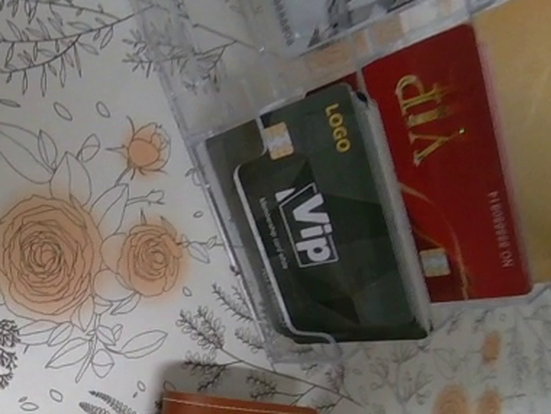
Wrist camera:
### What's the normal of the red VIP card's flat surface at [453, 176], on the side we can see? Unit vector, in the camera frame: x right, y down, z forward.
x=-0.42, y=0.36, z=-0.83

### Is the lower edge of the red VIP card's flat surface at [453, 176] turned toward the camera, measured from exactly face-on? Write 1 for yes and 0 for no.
0

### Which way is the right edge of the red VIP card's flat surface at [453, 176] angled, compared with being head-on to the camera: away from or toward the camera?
toward

